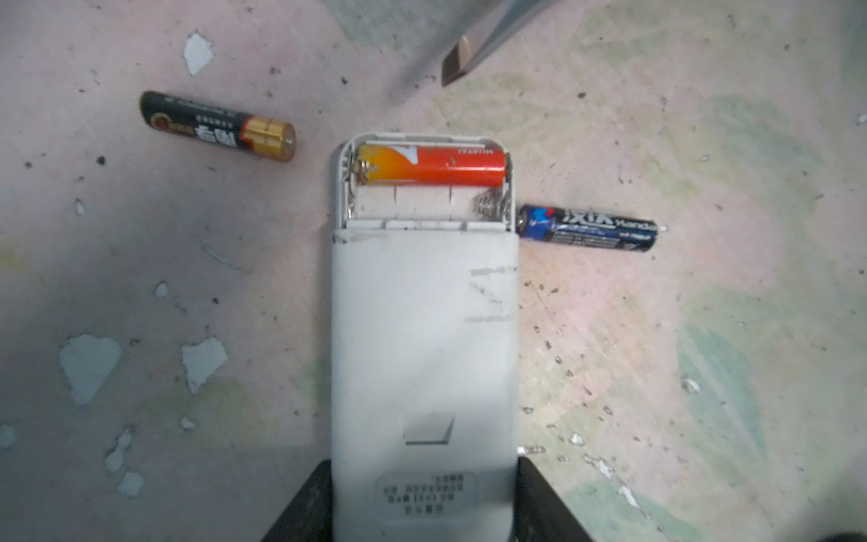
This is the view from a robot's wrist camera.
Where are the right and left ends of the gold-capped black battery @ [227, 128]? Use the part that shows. [296, 145] and [140, 106]
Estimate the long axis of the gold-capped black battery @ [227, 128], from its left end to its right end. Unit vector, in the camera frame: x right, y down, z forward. x=0.97, y=0.23, z=0.06
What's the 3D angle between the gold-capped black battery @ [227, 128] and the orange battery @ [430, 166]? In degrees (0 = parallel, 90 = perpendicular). 12°
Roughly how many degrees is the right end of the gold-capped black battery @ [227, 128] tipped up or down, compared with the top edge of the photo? down by 14°
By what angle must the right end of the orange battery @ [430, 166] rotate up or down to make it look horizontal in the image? turn it up by 1°
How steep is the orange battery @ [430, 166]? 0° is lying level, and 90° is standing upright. 2°
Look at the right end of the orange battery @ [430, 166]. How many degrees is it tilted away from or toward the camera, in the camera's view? away from the camera by 1°
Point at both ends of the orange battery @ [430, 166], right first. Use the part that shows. [506, 167] and [355, 164]
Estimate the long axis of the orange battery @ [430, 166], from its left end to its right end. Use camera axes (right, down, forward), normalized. x=1.00, y=0.02, z=0.04
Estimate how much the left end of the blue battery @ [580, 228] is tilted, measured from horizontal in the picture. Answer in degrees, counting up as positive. 8
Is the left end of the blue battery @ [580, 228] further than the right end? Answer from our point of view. no
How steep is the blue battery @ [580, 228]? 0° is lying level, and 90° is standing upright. 2°
